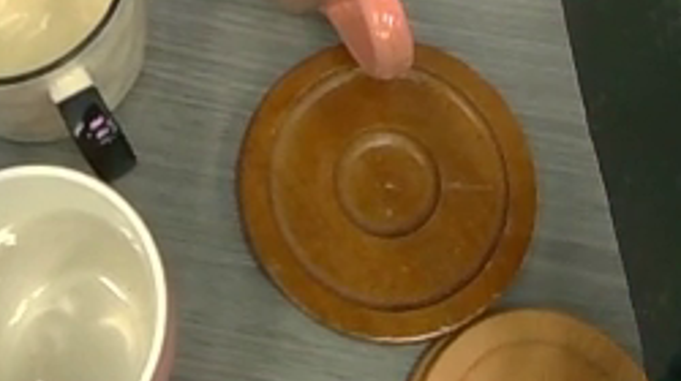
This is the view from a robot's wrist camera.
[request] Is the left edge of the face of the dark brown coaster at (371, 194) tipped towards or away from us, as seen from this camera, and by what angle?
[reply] towards us by 3 degrees
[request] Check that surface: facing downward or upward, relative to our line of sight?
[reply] upward
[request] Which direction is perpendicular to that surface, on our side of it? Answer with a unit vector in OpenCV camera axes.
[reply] [0.03, -0.18, -0.98]
